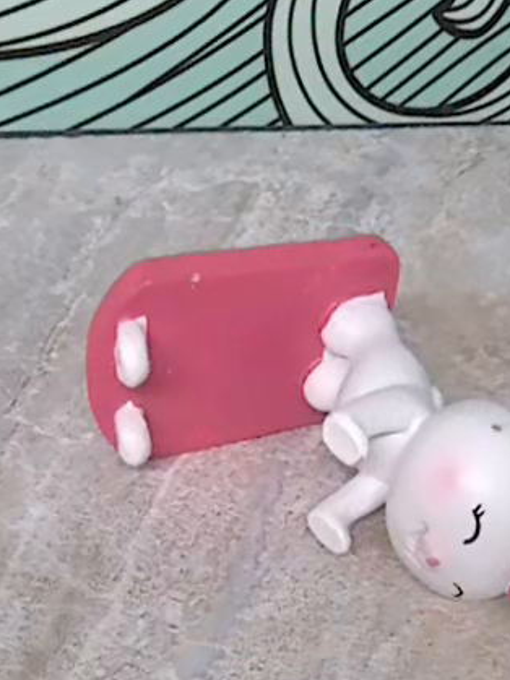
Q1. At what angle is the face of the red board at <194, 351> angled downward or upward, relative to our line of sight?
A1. Down by 38°.

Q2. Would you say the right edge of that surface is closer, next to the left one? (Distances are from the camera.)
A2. No.

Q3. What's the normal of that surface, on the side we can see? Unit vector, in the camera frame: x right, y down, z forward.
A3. x=0.38, y=0.57, z=-0.73

